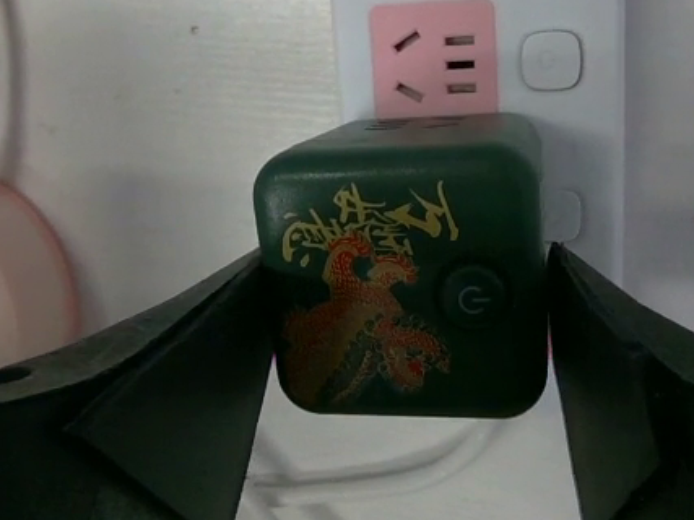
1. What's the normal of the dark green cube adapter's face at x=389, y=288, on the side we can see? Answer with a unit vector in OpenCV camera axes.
x=-0.27, y=0.29, z=-0.92
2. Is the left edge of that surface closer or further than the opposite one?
further
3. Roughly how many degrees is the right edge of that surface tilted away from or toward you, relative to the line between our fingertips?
8 degrees toward
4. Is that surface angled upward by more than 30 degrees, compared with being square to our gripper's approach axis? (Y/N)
Y
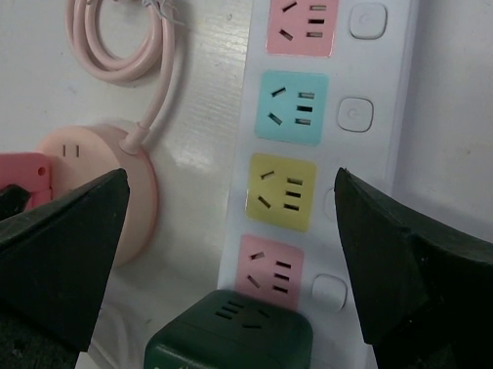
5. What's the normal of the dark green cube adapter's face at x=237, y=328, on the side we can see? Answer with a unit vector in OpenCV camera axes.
x=0.11, y=-0.98, z=-0.17
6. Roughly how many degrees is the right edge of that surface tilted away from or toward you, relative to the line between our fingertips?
6 degrees away
